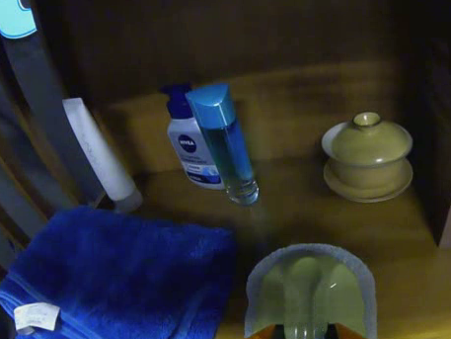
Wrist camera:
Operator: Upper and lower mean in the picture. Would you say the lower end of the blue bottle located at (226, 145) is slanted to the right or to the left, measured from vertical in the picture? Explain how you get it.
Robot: Ends: lower (247, 205); upper (206, 85)
Result: right
